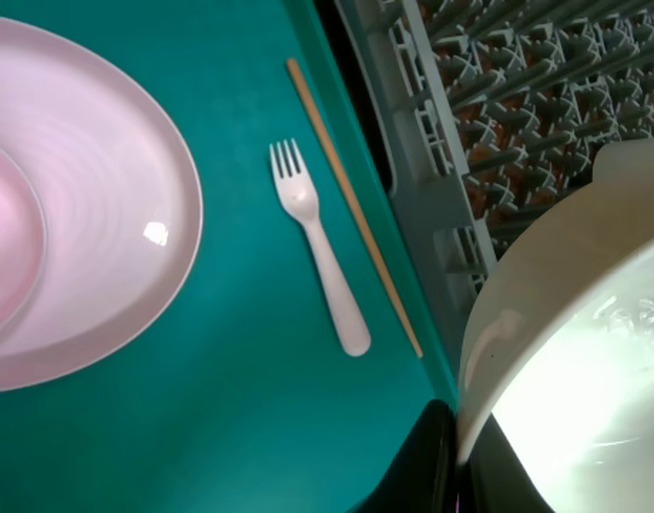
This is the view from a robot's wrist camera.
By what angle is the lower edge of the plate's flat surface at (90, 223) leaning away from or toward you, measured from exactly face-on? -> 4° toward me
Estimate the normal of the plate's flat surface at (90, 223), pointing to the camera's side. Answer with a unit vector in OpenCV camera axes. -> [0.27, -0.01, -0.96]
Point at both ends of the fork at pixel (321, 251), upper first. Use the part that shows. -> (279, 142) and (361, 354)
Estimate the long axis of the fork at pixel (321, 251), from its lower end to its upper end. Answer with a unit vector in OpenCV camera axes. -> [-0.35, -0.93, -0.08]
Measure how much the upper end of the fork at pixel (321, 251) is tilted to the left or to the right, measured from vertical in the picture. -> 21° to the left
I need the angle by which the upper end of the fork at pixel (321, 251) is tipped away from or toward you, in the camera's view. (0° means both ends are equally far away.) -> 4° toward me
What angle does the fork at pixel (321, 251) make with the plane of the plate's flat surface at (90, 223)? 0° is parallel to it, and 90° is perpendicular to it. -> 1°
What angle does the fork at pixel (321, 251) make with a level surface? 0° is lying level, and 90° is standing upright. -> 3°
